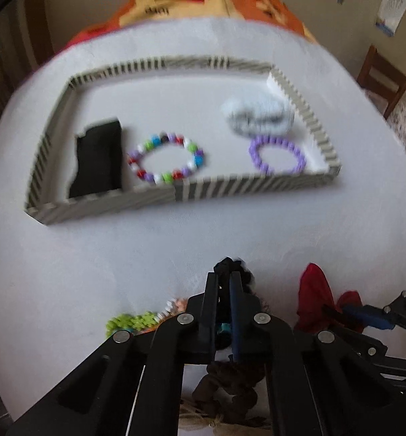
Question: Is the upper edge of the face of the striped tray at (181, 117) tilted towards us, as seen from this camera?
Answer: No.

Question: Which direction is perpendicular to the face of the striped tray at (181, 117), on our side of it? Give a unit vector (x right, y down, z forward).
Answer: [0.10, -0.36, -0.93]

